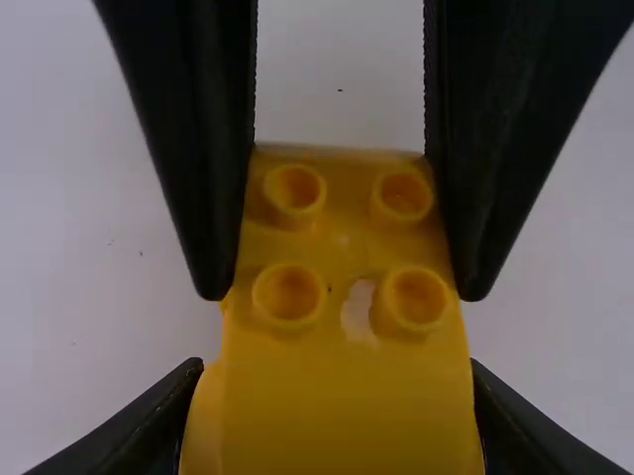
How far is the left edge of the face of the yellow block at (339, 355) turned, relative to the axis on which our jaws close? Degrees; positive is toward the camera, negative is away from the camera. 5
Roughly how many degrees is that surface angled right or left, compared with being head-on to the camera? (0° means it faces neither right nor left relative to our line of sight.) Right by 7 degrees.
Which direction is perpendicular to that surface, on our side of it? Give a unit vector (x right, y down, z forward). x=0.06, y=-0.24, z=-0.97
